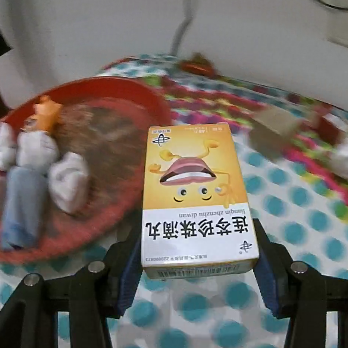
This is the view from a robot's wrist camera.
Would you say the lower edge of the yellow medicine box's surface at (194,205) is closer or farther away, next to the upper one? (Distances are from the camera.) Closer.
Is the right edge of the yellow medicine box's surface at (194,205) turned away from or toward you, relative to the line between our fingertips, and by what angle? 1 deg toward.
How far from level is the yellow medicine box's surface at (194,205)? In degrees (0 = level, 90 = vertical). 4 deg.
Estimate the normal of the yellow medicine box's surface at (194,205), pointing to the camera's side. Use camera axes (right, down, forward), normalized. (-0.08, -0.59, -0.80)
